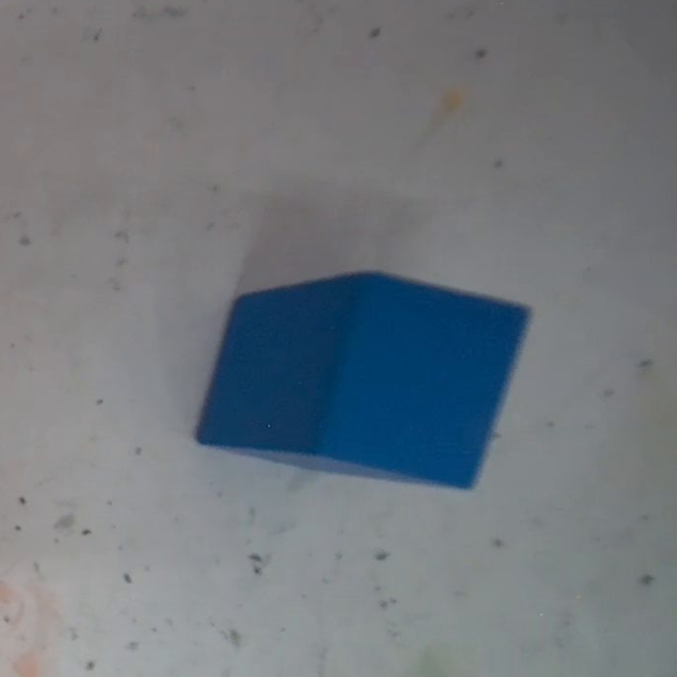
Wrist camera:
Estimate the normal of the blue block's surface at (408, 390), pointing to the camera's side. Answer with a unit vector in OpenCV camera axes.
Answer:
x=0.67, y=-0.03, z=-0.74
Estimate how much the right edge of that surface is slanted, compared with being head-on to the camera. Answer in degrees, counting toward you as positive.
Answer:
-45
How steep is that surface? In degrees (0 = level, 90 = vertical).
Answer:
0 degrees.
